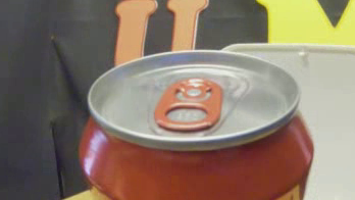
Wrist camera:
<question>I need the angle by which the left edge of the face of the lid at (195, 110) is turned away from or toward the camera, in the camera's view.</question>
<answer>away from the camera by 4 degrees</answer>
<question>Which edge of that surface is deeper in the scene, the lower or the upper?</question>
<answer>the upper edge</answer>
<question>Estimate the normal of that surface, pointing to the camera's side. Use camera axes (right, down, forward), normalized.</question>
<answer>(-0.07, -0.83, -0.55)</answer>
